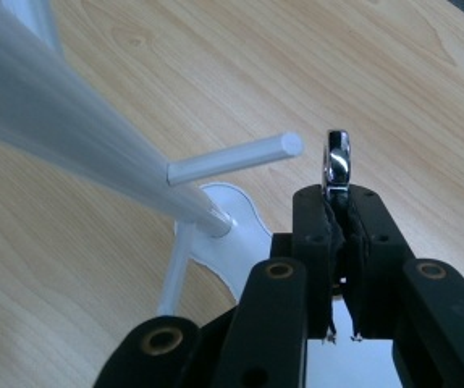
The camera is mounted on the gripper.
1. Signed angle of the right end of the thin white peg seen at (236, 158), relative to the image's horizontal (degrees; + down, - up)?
-14
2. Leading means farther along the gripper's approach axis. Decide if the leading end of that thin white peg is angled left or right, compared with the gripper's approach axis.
left
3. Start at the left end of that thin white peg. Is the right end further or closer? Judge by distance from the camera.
closer
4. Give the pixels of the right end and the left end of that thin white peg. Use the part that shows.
(302, 142) and (166, 175)
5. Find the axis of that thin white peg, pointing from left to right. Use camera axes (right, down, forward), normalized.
(0.74, -0.14, -0.65)
